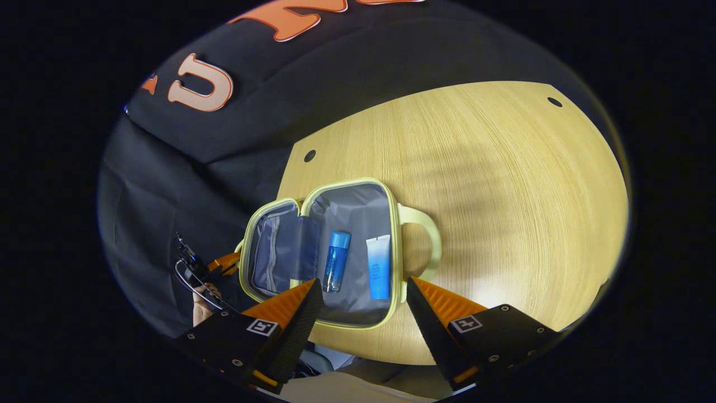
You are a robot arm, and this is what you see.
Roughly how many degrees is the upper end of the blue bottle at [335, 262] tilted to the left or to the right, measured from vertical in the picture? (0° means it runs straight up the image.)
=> 11° to the right
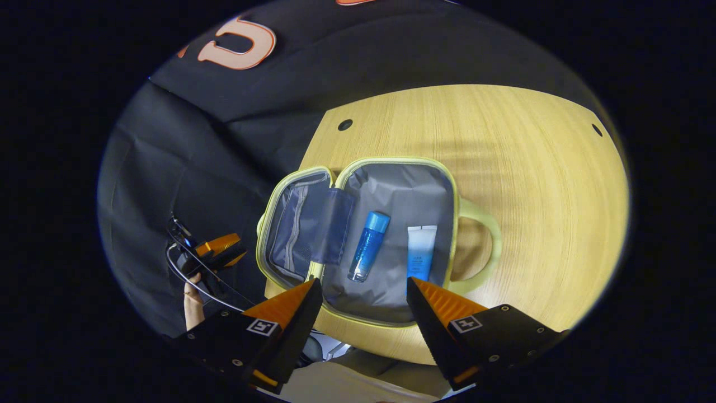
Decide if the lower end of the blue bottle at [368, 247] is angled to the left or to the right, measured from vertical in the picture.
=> To the left
